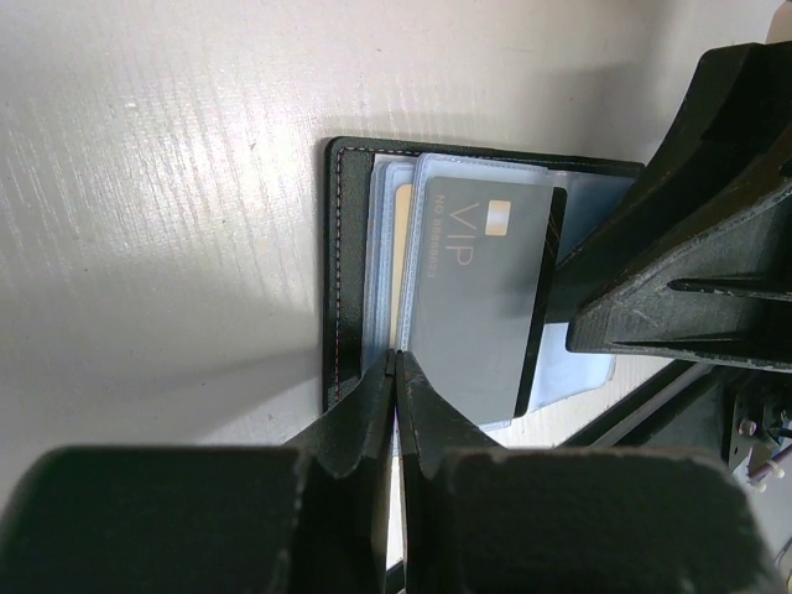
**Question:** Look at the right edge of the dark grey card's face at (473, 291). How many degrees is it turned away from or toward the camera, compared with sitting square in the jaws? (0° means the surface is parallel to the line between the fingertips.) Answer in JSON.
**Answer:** {"direction": "away", "degrees": 31}

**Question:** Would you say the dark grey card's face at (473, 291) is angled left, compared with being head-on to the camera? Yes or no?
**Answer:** no

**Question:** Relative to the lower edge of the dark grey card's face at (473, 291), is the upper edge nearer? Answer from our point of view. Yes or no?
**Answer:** yes

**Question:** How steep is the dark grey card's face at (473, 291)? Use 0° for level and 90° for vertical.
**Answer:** 6°

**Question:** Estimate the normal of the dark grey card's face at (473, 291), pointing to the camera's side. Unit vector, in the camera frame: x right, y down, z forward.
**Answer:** [0.50, 0.26, -0.83]

